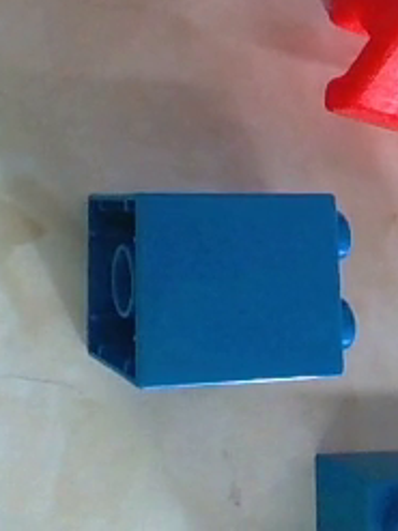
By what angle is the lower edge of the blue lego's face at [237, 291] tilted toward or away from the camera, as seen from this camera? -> Away by 5 degrees
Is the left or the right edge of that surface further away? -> Right
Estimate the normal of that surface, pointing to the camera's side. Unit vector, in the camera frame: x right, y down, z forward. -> x=0.37, y=0.06, z=-0.93
